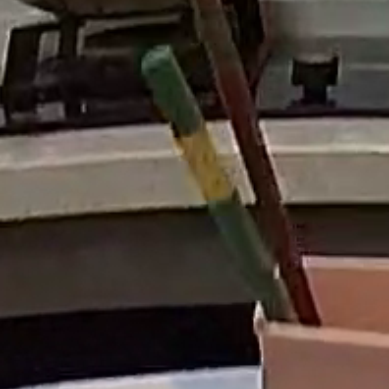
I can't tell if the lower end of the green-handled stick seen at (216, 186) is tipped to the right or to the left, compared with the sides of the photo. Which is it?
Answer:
Right
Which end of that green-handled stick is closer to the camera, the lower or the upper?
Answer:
Upper
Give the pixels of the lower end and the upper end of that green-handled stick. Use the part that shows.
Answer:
(284, 326) and (150, 48)
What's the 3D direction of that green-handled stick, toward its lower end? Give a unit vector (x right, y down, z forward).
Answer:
x=0.42, y=0.82, z=0.38
